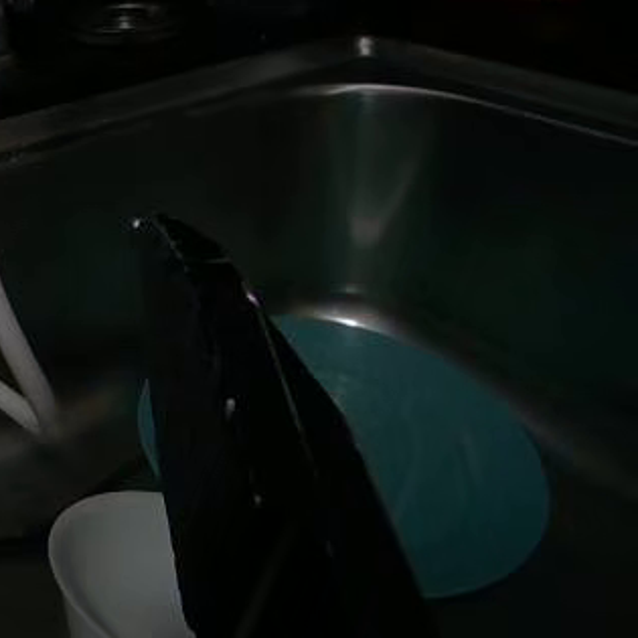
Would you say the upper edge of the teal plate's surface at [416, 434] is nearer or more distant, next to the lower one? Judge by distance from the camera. more distant
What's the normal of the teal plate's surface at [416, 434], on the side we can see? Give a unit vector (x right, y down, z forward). (-0.05, -0.74, -0.67)
